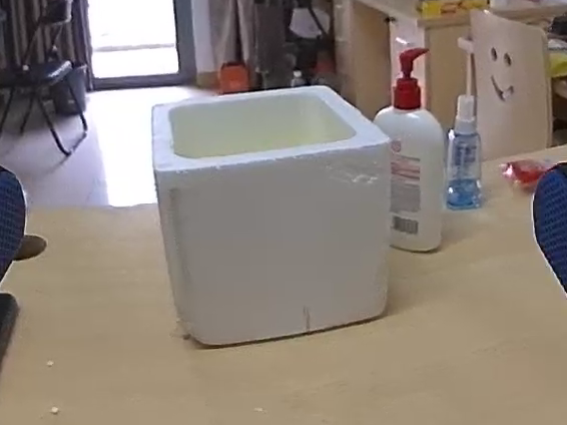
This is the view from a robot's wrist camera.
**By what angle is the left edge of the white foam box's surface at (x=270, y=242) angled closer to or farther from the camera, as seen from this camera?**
14° closer to the camera

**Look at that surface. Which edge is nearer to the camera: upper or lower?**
the upper edge

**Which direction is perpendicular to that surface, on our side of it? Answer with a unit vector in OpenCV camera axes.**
x=0.23, y=0.43, z=-0.87

